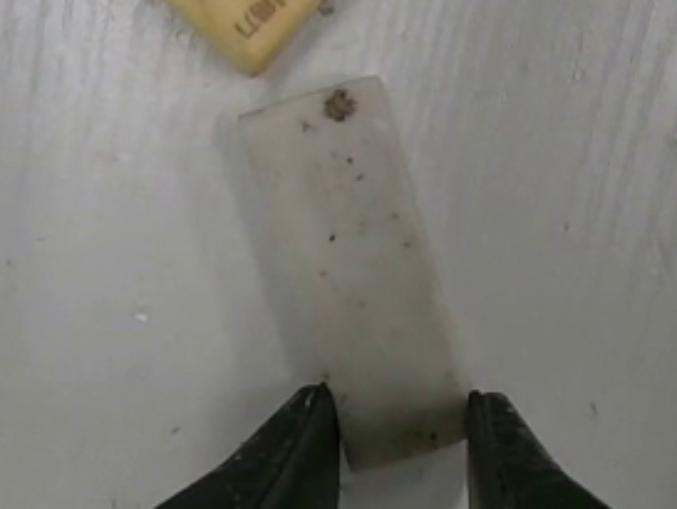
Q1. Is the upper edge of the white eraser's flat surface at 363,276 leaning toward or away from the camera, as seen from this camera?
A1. Toward the camera

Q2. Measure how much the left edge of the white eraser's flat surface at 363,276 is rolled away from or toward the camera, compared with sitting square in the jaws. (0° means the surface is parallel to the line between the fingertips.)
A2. 7 degrees toward the camera

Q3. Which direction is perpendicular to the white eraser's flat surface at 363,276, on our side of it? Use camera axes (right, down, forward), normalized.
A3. (0.02, 0.18, -0.98)

